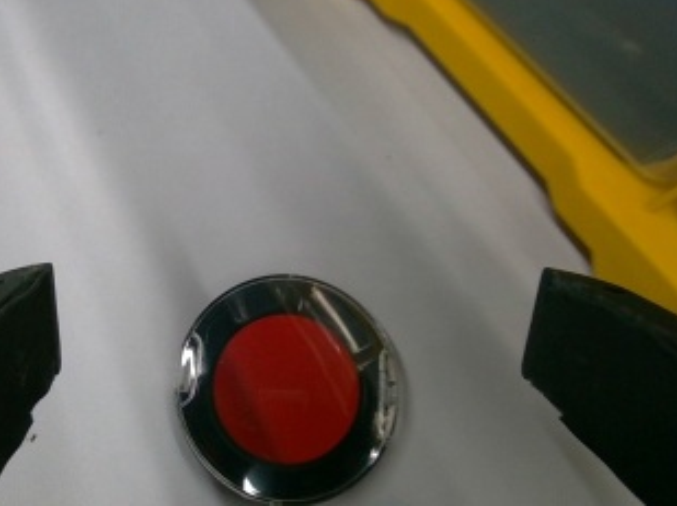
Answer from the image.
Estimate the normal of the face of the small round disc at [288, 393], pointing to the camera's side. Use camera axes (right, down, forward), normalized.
(0.14, -0.34, -0.93)

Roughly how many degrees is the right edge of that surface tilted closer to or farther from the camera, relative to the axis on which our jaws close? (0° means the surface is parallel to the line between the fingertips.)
closer to the camera by 3 degrees

